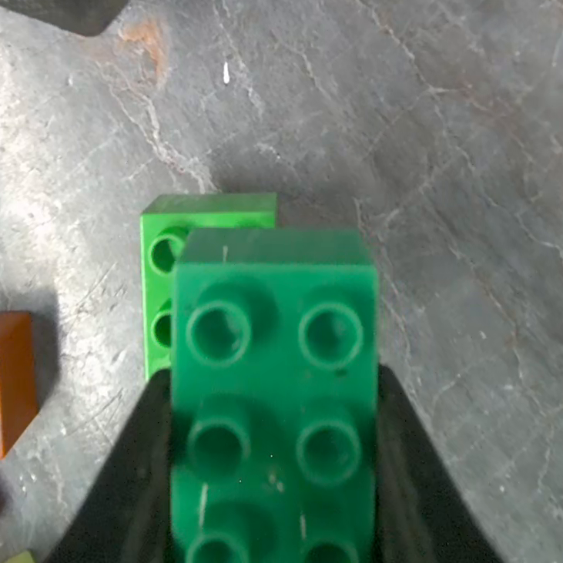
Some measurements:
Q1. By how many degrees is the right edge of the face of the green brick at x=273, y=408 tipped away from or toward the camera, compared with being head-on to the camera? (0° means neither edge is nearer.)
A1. 0°.

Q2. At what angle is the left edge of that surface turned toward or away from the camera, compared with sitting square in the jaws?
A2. 0°.

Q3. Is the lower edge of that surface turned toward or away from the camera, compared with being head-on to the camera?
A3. Away.

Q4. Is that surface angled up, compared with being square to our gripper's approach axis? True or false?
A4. True.

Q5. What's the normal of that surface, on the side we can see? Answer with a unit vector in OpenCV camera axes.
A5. (0.02, 0.21, -0.98)

